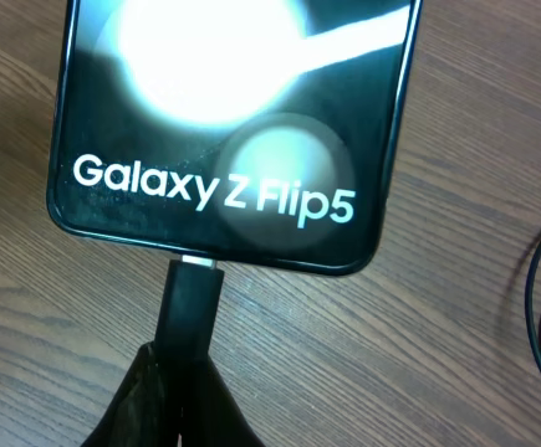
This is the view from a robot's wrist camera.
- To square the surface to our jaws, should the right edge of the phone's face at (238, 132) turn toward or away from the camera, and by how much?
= Turn it away from the camera by 3°.
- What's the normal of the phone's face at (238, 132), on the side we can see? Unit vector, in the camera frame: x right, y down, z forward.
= x=0.15, y=0.11, z=-0.98
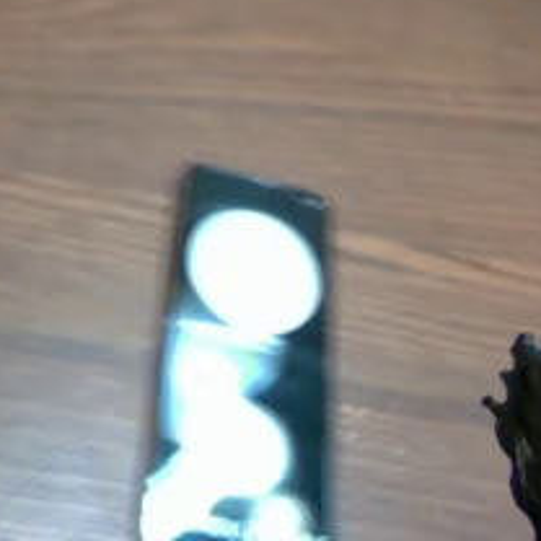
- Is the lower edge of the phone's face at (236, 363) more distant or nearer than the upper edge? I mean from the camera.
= Nearer.
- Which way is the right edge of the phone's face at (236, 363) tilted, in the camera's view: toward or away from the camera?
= Away.
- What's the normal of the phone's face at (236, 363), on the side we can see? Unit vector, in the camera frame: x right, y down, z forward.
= x=0.35, y=-0.44, z=-0.83
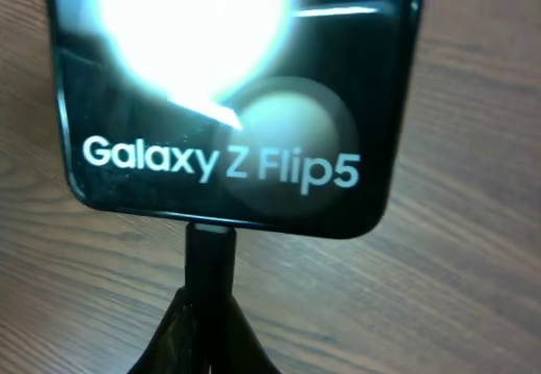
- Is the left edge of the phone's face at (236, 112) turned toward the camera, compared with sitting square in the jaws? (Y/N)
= N
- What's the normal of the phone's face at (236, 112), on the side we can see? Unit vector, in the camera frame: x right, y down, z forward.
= x=-0.04, y=0.28, z=-0.96
